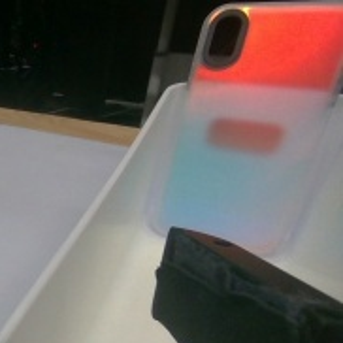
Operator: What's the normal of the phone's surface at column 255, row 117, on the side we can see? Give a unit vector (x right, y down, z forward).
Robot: [-0.05, 0.21, -0.98]
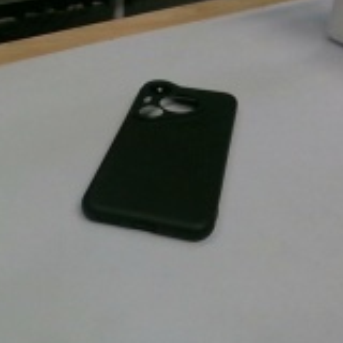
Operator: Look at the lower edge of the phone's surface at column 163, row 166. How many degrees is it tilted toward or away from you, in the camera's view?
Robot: Toward me by 53°
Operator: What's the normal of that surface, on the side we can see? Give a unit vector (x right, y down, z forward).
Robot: [0.10, -0.79, -0.60]
